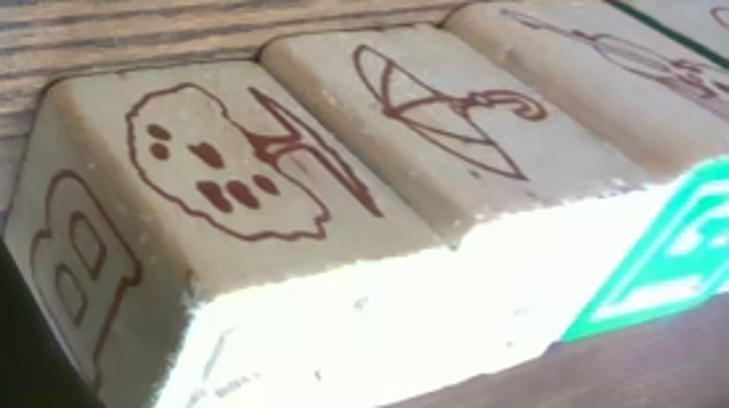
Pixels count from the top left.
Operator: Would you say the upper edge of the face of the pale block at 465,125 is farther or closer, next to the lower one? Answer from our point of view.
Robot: Farther
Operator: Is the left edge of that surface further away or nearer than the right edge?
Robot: Nearer
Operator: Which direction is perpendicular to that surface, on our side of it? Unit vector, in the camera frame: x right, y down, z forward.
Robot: (0.40, -0.70, -0.59)
